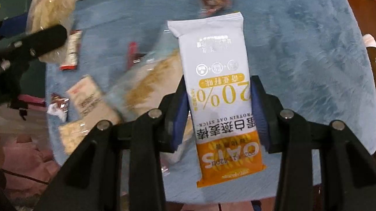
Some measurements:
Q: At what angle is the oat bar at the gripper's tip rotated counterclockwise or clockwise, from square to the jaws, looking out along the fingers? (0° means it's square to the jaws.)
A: CCW by 8 degrees
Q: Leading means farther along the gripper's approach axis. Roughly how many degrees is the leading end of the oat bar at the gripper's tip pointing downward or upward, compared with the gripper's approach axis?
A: up by 61 degrees
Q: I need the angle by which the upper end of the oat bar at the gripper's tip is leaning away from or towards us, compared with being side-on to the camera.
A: towards by 9 degrees
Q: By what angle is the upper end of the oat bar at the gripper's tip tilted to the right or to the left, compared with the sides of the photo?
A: left by 7 degrees
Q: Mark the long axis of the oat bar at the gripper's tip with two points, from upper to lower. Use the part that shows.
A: x=210, y=15 and x=232, y=185
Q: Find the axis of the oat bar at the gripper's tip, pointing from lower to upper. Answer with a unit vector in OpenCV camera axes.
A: (-0.11, -0.99, -0.13)
